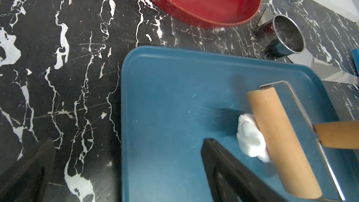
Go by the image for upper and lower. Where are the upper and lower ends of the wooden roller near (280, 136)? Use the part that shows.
(259, 90) and (308, 198)
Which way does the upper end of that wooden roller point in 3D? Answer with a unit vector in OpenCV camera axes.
[-0.25, -0.97, 0.04]
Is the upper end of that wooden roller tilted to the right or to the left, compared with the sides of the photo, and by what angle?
Left by 24 deg.
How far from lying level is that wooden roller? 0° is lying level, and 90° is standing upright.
2 deg.
